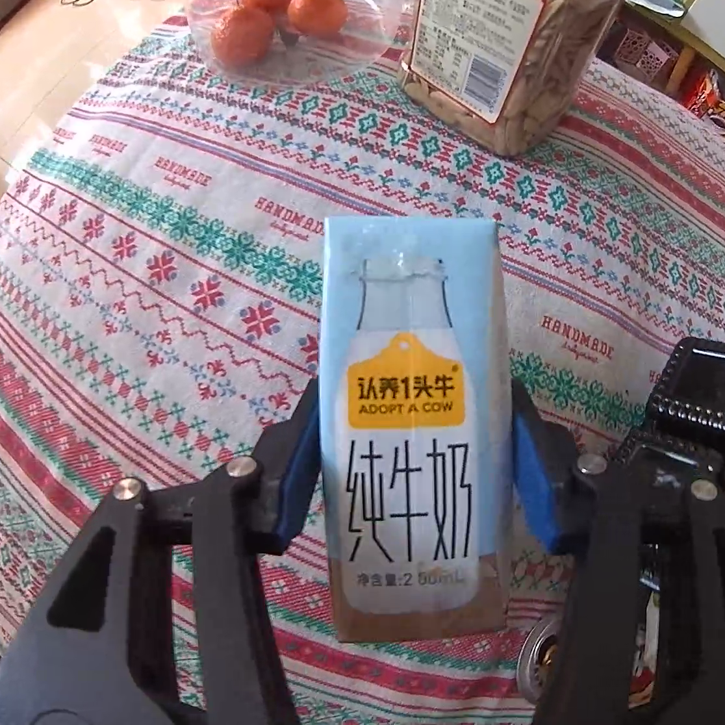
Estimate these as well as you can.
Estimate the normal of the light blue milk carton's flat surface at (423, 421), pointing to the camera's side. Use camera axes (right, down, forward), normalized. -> [-0.07, -0.11, -0.99]
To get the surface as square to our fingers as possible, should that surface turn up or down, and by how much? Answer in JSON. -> {"turn": "down", "degrees": 32}
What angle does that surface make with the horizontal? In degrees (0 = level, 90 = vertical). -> 6°
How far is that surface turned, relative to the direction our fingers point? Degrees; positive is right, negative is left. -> 3
